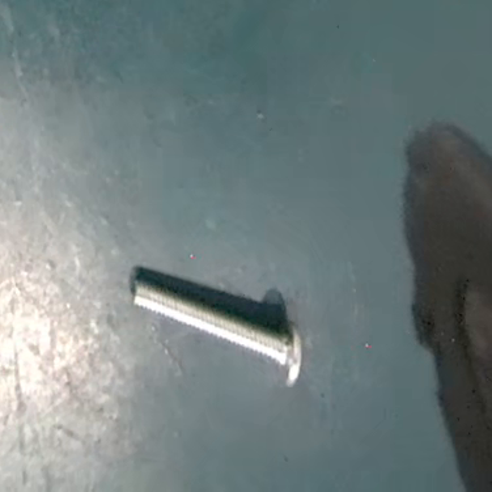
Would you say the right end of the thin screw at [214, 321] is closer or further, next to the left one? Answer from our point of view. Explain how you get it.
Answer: Ends: right [303, 355]; left [131, 288]
Axis, left to right (right, down, forward): [0.91, 0.24, 0.35]
Result: further
